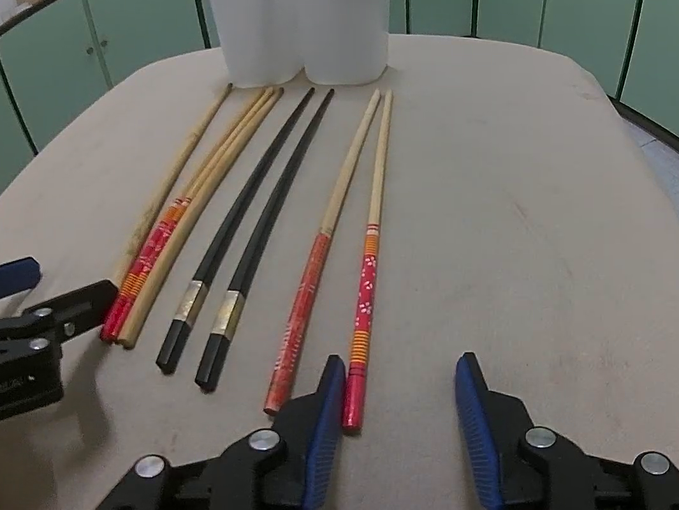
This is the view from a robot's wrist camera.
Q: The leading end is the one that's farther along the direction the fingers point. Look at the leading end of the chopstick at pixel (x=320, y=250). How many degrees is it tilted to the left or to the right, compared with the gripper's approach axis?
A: 7 degrees to the right.
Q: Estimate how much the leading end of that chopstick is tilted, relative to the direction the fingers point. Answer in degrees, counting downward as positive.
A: -33
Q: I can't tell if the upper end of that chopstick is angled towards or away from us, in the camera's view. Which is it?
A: Away from us.
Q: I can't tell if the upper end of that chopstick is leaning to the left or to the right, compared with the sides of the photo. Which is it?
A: To the right.
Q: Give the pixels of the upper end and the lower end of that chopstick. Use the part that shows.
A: (x=378, y=89) and (x=272, y=415)
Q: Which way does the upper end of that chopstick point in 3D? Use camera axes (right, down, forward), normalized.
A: (0.20, -0.72, 0.66)
